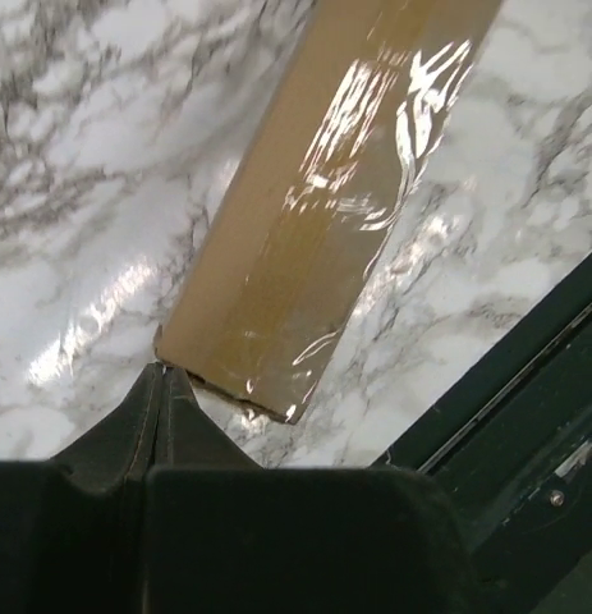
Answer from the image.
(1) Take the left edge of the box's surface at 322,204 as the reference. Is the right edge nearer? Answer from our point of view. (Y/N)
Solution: N
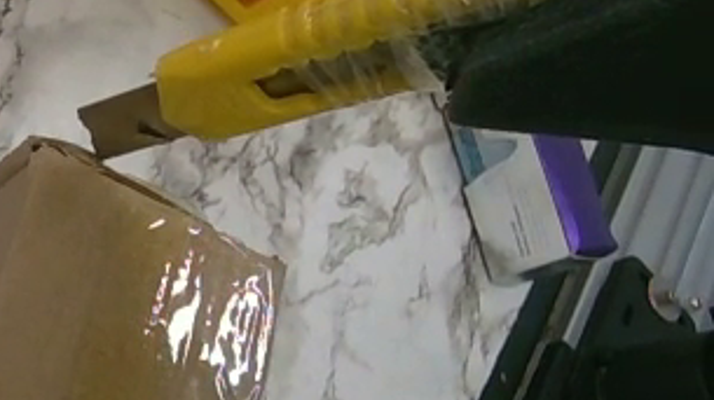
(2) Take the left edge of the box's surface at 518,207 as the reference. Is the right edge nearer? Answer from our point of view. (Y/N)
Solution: Y
